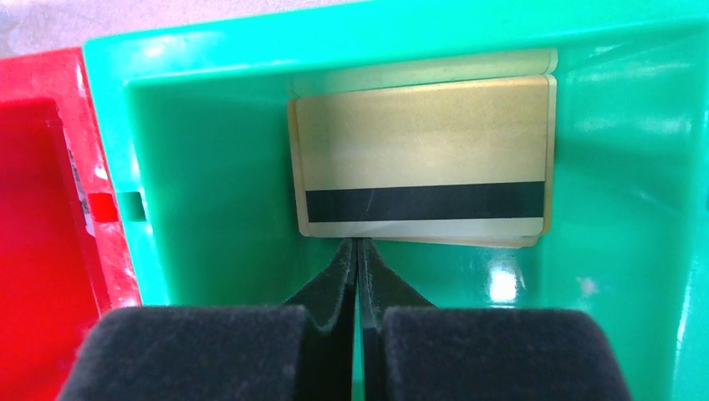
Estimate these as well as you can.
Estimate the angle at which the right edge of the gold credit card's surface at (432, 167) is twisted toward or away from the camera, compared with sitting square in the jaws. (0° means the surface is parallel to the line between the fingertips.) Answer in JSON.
{"direction": "toward", "degrees": 13}
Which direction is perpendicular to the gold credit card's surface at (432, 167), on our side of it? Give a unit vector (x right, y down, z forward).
[-0.25, 0.21, -0.95]
